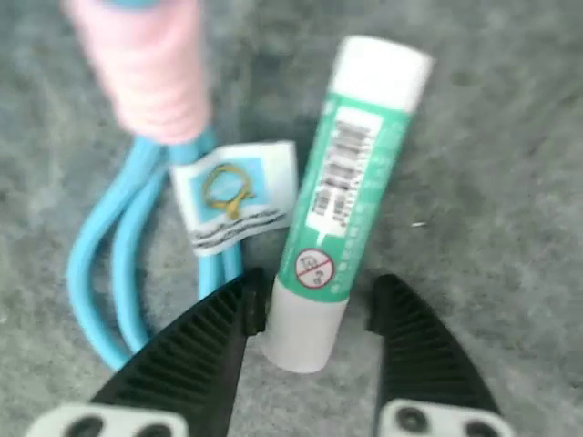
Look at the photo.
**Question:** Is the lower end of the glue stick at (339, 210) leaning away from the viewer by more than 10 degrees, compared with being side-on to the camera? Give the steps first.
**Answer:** Ends: lower (288, 371); upper (392, 41)
Axis, upper to lower (right, down, forward): x=-0.25, y=0.90, z=0.35
Result: yes

